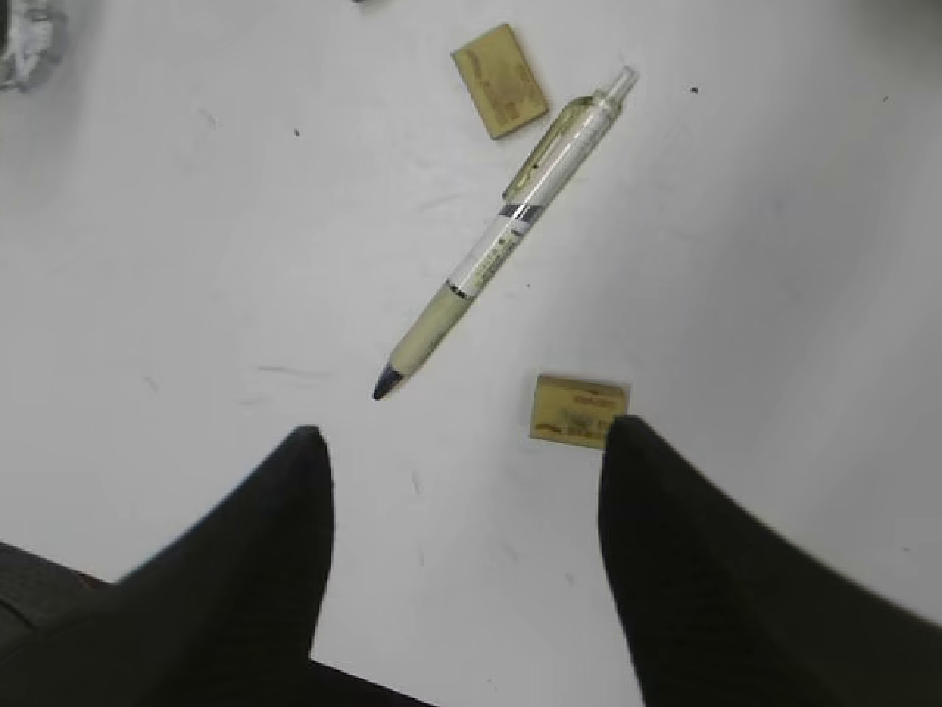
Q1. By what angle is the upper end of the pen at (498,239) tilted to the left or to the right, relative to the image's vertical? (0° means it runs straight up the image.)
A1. right by 37 deg

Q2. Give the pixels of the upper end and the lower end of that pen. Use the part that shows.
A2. (627,65) and (378,401)

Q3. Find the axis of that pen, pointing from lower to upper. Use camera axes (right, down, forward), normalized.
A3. [0.59, -0.77, -0.24]

